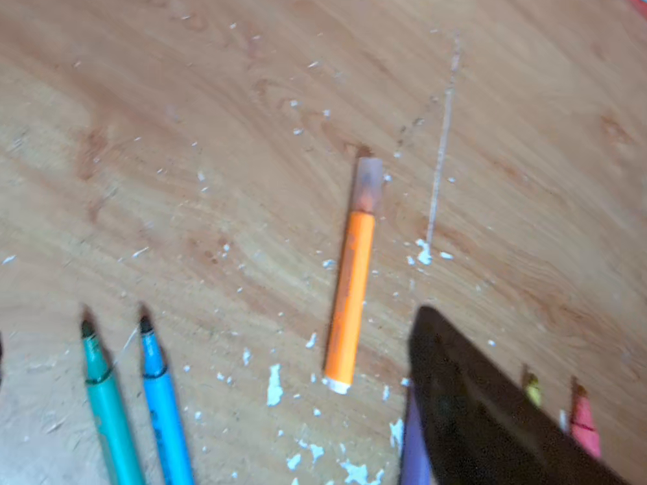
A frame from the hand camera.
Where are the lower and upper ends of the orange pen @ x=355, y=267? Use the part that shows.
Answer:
x=336, y=391 and x=371, y=157
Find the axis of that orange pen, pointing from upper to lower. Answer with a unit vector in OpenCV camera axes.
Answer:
[-0.23, 0.97, -0.09]
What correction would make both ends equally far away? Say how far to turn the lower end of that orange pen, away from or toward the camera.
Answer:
turn it away from the camera by 4 degrees
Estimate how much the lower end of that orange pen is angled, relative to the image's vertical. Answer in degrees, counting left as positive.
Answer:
9
